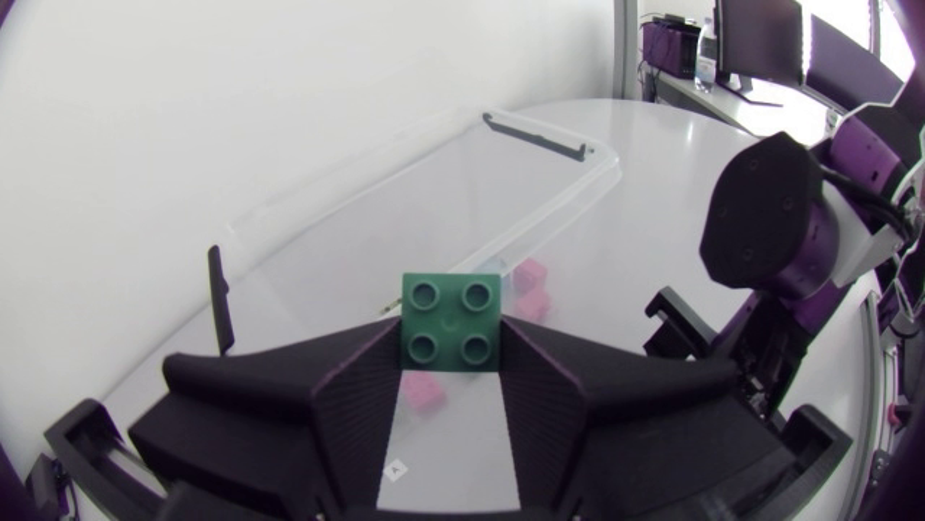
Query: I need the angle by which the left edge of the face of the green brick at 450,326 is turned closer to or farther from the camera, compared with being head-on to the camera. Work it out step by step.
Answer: Normal (right, down, forward): x=0.00, y=-0.10, z=-0.99
Result: 2° farther.
